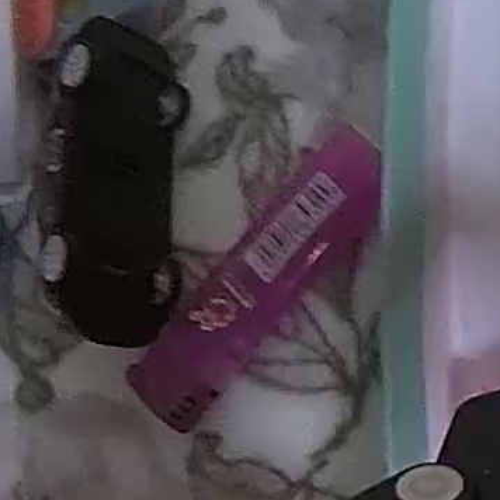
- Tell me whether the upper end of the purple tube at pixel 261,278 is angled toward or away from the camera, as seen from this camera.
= Toward the camera
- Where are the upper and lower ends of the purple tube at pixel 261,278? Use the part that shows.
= 376,147 and 153,412
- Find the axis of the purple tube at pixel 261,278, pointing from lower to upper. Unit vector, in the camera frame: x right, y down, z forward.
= (0.66, -0.74, -0.12)
